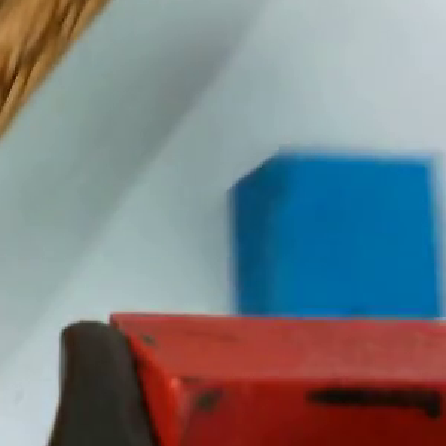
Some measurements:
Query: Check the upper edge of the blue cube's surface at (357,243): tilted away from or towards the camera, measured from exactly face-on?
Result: away
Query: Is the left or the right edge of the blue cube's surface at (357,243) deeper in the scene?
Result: right
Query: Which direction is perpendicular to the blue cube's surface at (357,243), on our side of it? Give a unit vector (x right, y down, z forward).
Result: x=0.27, y=-0.15, z=-0.95
